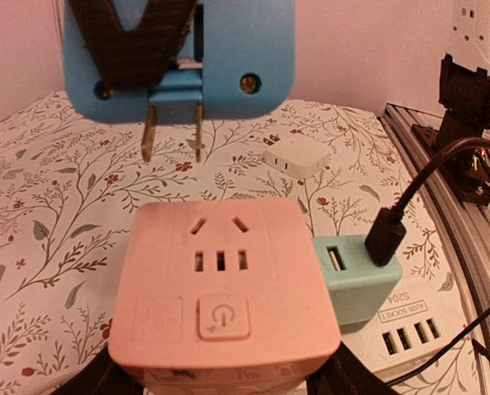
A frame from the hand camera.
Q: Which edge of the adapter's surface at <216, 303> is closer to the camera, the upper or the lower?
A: Lower.
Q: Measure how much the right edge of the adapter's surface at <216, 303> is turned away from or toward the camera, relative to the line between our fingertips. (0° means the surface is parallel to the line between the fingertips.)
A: Toward by 1 degree.
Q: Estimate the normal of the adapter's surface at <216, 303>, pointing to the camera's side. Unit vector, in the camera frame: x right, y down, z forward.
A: (0.03, -0.75, -0.66)
